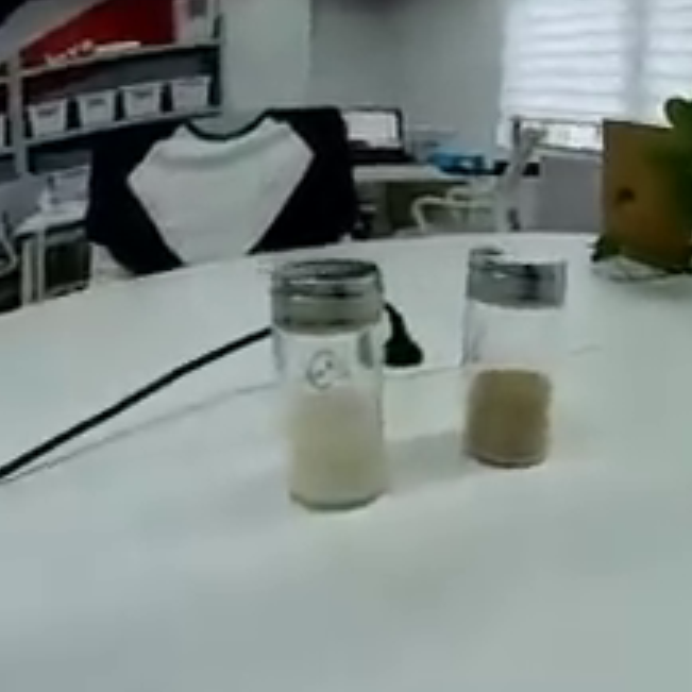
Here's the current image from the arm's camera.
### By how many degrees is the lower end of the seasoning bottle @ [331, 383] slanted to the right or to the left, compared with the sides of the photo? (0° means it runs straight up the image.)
to the right by 5 degrees

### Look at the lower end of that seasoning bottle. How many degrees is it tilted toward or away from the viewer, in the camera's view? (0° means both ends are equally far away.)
away from the viewer by 22 degrees

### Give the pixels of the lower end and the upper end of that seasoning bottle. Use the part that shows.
[341, 506] and [322, 260]

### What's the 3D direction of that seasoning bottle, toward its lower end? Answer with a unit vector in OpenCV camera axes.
[0.07, 0.95, 0.31]

